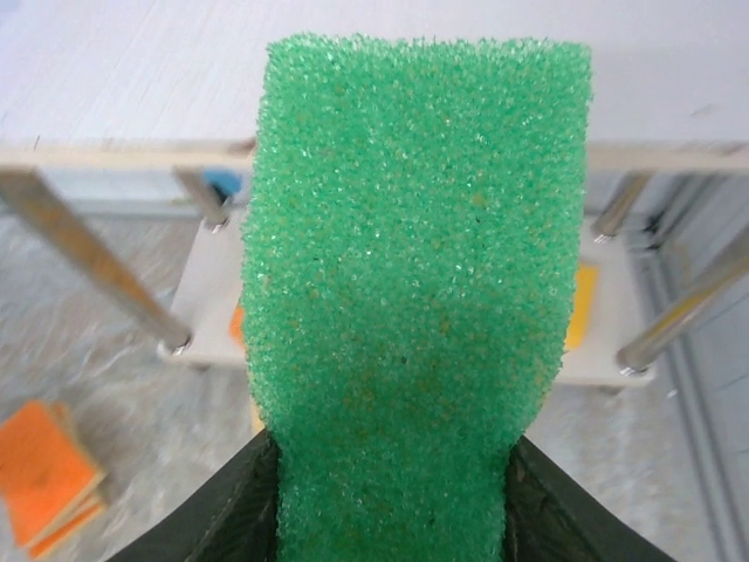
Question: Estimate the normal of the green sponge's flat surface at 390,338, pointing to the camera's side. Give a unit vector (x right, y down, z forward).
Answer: (-0.02, 0.07, -1.00)

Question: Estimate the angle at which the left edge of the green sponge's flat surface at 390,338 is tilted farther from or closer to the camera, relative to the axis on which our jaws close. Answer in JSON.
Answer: {"direction": "closer", "degrees": 1}

